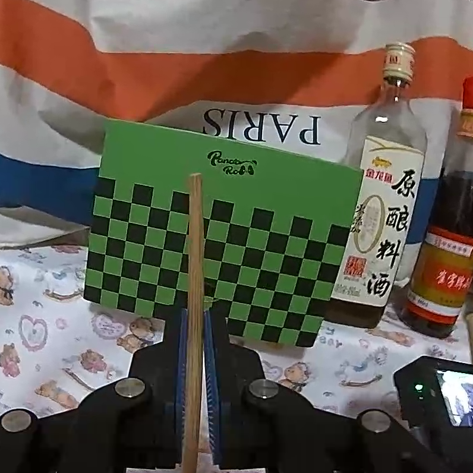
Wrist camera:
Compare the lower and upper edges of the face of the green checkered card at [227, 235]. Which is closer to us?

the upper edge

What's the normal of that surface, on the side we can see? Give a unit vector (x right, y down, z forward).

(0.01, 0.23, -0.97)

